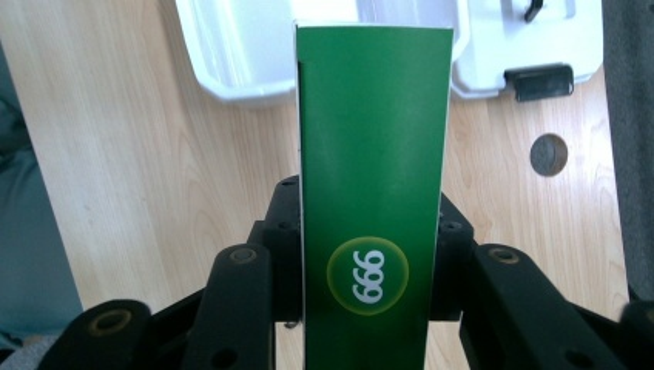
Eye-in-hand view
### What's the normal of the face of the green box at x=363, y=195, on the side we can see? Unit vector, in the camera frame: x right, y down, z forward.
x=0.01, y=0.24, z=-0.97

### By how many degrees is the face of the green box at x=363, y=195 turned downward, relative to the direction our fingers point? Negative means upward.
-4

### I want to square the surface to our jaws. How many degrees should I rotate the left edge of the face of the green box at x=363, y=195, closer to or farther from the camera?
0 degrees.

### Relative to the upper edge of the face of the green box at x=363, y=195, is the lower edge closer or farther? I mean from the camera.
Farther.

